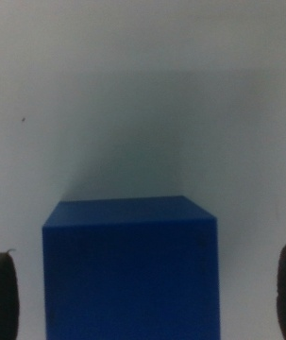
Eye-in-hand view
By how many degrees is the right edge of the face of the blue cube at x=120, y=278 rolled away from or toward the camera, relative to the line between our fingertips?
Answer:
away by 5°
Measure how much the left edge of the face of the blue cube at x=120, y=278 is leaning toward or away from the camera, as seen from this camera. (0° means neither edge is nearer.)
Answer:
toward by 3°
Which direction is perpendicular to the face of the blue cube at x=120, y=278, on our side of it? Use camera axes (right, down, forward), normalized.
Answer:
(0.10, 0.02, -1.00)
